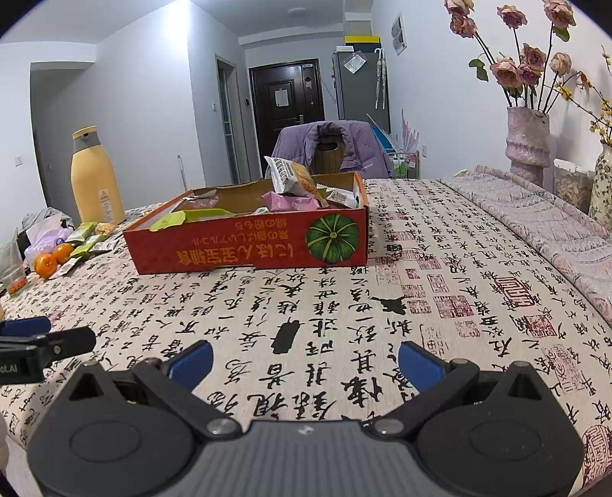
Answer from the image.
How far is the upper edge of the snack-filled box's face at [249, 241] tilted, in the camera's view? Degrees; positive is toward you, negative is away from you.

29

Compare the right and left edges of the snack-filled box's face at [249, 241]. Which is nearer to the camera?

right

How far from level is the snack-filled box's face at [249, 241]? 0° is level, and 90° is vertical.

86°

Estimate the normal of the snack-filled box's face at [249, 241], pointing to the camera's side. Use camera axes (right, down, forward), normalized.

x=-0.10, y=0.49, z=-0.87

